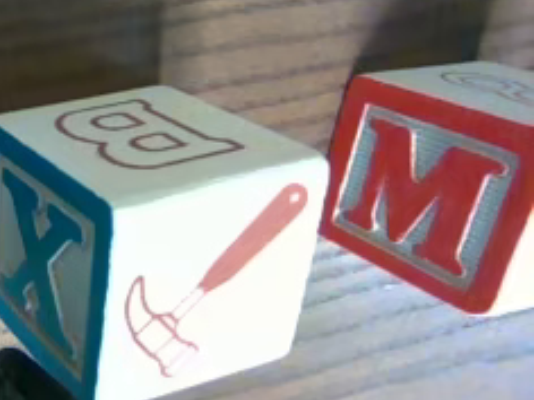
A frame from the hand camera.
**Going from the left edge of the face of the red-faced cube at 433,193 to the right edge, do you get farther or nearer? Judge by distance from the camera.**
nearer

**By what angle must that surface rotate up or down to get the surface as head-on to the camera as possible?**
turn it 9 deg up

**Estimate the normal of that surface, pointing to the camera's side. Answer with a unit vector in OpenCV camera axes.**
[-0.67, 0.13, -0.73]

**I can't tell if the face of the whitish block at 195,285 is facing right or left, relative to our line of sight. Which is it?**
right

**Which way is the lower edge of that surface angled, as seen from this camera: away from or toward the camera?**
away from the camera

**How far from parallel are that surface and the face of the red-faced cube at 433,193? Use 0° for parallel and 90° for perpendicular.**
89 deg

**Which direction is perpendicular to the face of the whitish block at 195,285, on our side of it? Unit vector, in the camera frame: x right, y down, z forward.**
[0.70, 0.40, -0.59]

